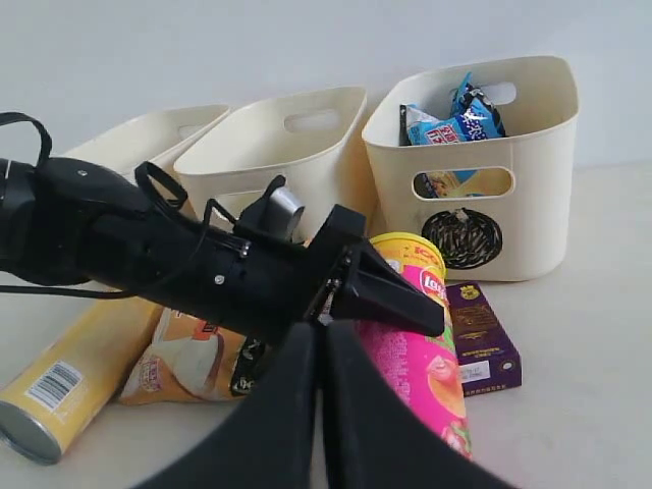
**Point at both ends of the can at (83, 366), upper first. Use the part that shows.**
(144, 296) and (12, 448)

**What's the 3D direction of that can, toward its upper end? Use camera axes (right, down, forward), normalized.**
x=0.26, y=-0.56, z=0.79

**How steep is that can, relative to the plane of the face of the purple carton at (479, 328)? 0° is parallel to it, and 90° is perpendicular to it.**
1 degree

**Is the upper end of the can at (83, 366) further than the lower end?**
yes

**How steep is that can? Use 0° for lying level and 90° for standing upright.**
1 degree

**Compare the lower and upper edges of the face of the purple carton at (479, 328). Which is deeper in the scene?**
upper

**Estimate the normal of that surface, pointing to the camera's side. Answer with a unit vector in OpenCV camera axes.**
x=-0.26, y=-0.81, z=-0.52

